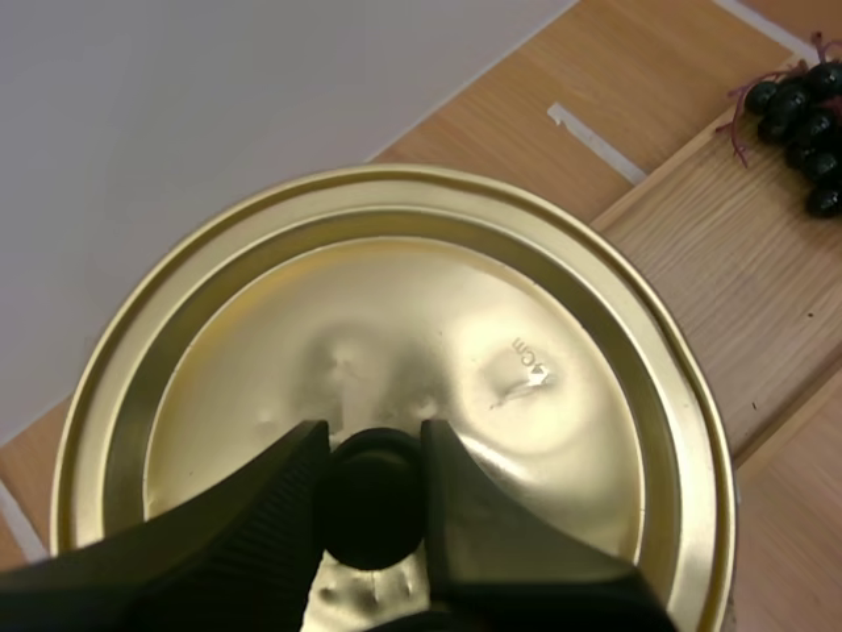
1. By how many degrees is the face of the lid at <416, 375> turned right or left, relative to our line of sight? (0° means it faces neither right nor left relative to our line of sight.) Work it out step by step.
Normal (right, down, forward): (-0.09, -0.12, -0.99)
Result: Left by 6°.
